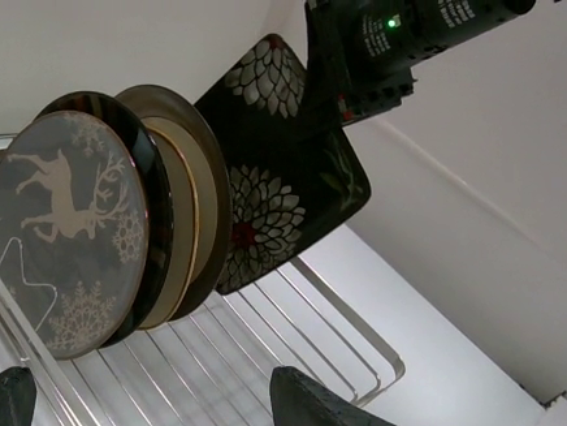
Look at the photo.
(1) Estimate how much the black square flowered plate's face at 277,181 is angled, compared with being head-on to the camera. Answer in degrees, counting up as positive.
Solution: -2
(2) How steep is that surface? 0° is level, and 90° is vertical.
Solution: 82°
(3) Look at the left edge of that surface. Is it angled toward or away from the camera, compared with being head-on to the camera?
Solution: away
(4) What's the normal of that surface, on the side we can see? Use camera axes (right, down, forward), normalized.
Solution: [-0.50, 0.07, -0.86]
